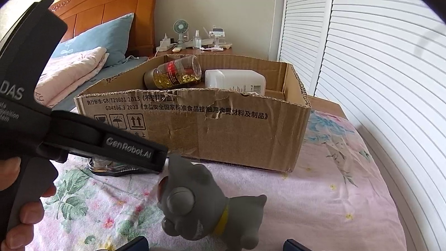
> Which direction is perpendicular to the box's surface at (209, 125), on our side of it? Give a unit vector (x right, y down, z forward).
x=-0.19, y=0.45, z=-0.87
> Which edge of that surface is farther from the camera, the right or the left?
Left.
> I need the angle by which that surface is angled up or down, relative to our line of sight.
Down by 28 degrees.
